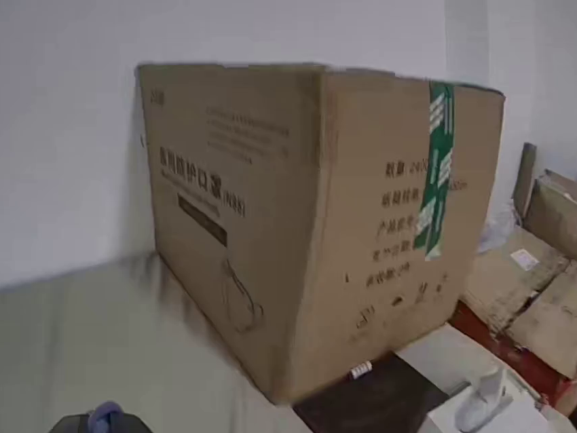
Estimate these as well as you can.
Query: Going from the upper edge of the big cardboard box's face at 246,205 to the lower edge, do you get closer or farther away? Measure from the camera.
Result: farther away
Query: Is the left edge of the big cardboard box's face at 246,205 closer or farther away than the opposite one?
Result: farther away
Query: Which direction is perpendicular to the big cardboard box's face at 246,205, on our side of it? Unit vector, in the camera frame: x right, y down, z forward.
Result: [-0.78, 0.18, -0.60]
